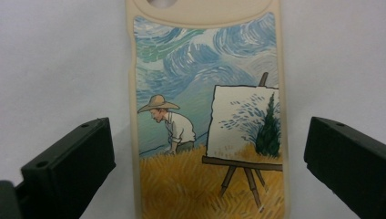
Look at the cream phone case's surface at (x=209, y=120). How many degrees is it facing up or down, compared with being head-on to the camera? 0°.
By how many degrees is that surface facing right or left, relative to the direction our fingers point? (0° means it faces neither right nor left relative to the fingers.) 2° right.
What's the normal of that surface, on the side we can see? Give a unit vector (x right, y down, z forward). [0.04, -0.06, -1.00]
